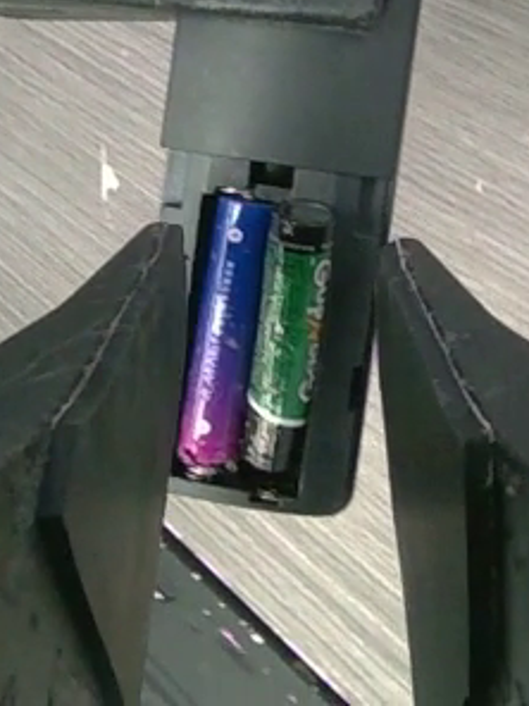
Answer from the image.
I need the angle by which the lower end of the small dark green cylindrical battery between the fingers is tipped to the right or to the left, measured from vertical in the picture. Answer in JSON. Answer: {"direction": "left", "degrees": 8}
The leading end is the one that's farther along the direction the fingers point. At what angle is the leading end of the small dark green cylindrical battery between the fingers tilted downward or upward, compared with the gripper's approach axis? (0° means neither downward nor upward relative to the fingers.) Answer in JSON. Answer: {"direction": "up", "degrees": 37}
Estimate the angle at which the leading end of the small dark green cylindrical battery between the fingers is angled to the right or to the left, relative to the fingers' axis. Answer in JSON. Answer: {"direction": "right", "degrees": 10}
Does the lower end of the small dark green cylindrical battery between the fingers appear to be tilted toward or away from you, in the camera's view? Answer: away
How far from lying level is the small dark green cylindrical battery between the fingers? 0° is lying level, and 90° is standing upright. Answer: 0 degrees
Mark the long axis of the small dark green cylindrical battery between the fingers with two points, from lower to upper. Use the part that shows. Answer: [269, 473] and [308, 201]
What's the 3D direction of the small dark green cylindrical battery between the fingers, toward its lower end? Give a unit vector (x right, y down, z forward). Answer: (-0.14, 0.98, 0.16)
